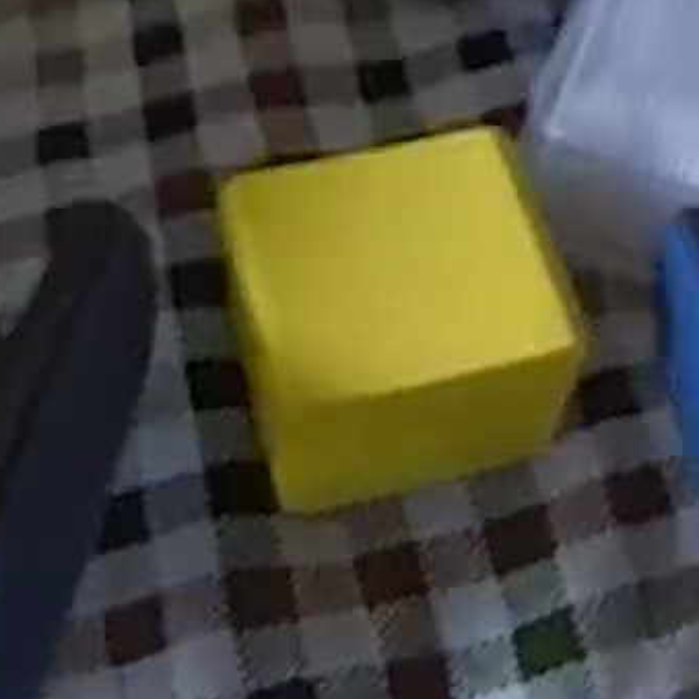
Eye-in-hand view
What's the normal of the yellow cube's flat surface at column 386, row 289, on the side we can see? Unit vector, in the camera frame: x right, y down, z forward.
(-0.01, -0.38, -0.92)
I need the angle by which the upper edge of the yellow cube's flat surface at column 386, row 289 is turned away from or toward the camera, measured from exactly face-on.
away by 25 deg
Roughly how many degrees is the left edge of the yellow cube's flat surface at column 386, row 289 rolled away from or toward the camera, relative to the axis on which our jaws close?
0 deg
